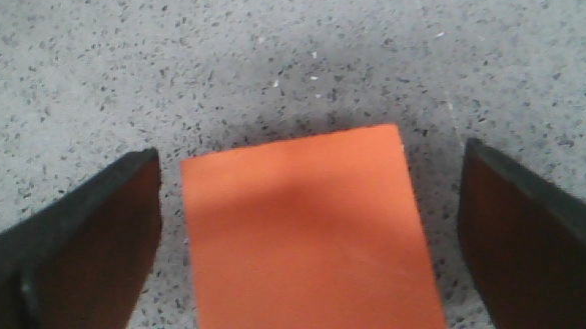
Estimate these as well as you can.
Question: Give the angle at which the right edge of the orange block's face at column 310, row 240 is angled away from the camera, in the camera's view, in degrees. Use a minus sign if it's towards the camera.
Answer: 4

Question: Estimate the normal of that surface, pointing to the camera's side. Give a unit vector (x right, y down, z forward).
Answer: [0.03, -0.18, -0.98]

